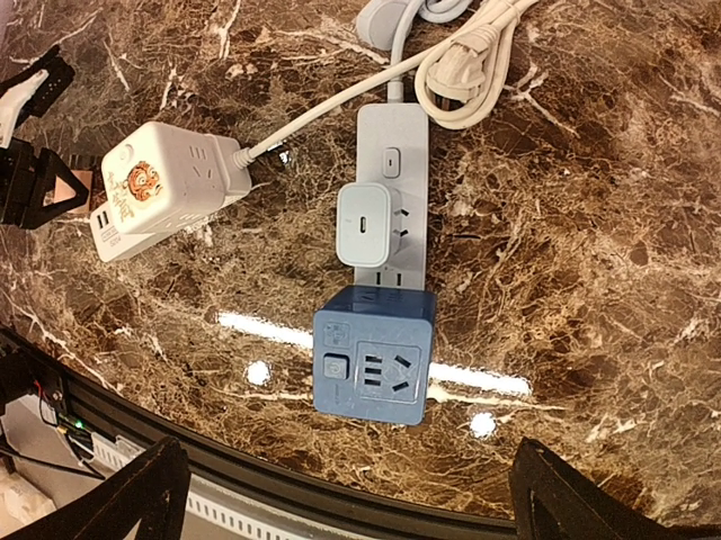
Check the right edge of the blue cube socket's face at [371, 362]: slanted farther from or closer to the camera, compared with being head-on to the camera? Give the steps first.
Normal (right, down, forward): x=-0.21, y=0.15, z=-0.97
Result: Closer to the camera
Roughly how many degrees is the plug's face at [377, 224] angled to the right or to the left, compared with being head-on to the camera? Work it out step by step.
Normal (right, down, forward): x=-0.25, y=0.13, z=-0.96
Result: 12° to the left
